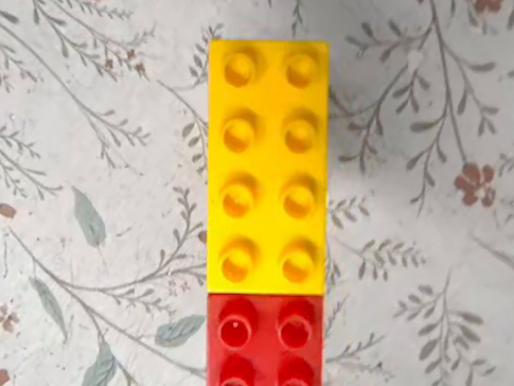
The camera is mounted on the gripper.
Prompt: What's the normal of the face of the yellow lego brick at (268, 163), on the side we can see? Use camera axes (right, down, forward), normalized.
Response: (0.05, 0.20, -0.98)

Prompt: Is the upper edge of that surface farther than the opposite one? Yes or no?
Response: No

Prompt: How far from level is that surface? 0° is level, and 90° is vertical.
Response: 2°

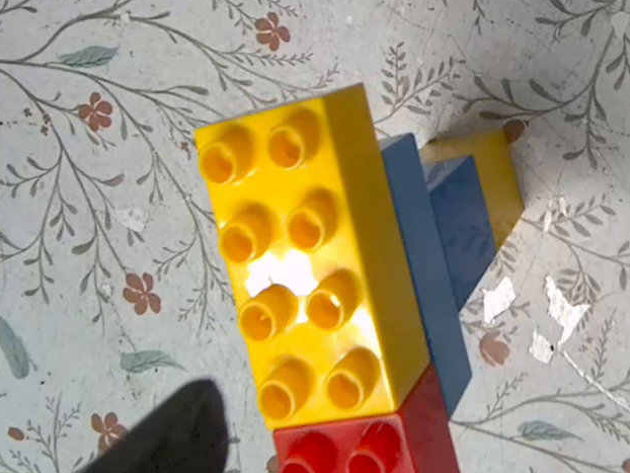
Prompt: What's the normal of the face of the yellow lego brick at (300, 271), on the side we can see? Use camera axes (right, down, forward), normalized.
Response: (-0.46, 0.31, -0.83)

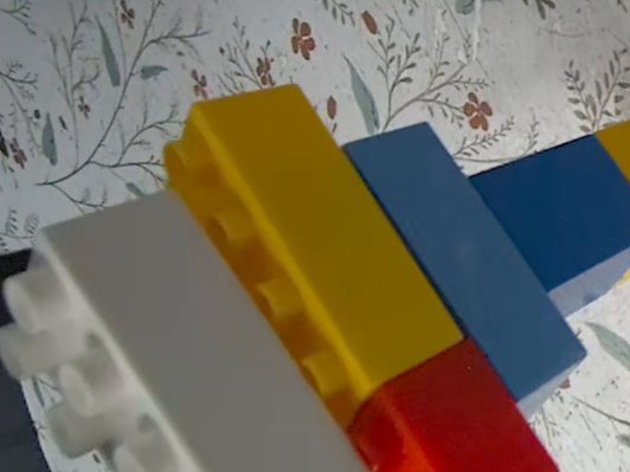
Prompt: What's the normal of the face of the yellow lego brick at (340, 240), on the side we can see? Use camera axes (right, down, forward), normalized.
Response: (0.24, -0.46, -0.85)

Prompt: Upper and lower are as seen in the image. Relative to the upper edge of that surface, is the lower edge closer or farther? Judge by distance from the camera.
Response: Closer

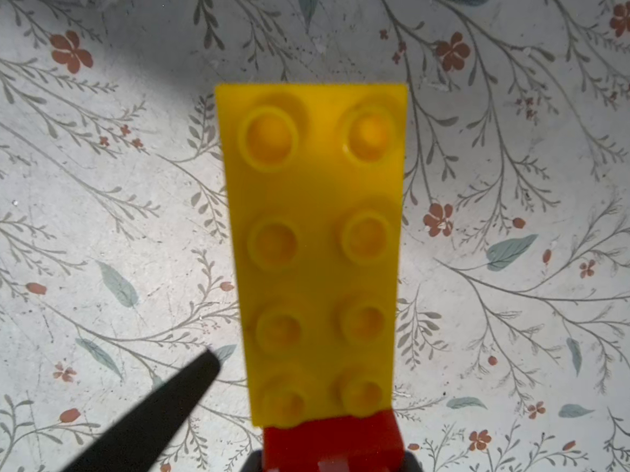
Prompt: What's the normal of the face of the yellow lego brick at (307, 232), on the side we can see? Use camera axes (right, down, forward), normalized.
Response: (0.23, 0.26, -0.94)

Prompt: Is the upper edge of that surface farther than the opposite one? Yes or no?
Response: No

